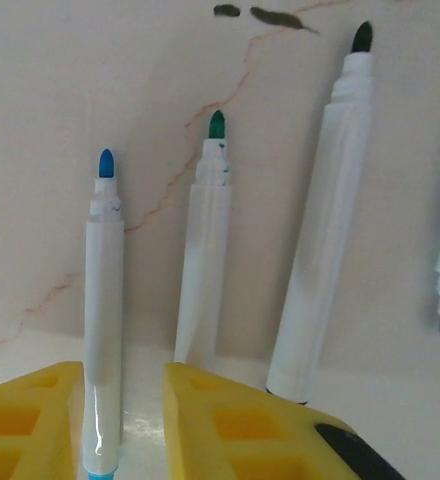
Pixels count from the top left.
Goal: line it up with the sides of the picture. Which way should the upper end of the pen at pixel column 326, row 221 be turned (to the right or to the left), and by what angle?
Turn it left by 12 degrees.

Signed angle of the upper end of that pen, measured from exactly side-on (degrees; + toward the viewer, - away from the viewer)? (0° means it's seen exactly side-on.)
5

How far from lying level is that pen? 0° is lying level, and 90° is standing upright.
2 degrees.

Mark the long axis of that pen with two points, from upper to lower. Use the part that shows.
column 368, row 22 and column 287, row 398

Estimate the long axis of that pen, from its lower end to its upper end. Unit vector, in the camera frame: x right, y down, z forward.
x=0.16, y=-0.98, z=-0.16

